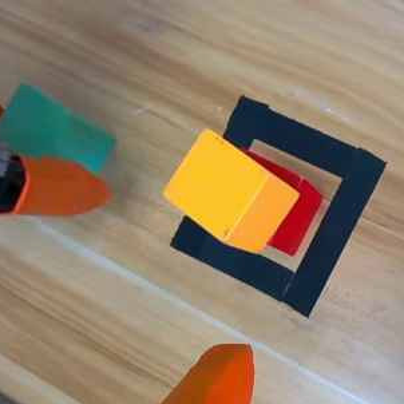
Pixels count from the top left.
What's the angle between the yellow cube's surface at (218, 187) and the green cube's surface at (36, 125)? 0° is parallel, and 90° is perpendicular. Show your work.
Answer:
Normal (right, down, forward): [-0.49, -0.21, -0.85]
Other normal: [-0.45, -0.24, -0.86]
Result: 3 degrees
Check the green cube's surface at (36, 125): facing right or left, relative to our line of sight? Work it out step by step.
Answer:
Normal (right, down, forward): [-0.45, -0.24, -0.86]
Result: left
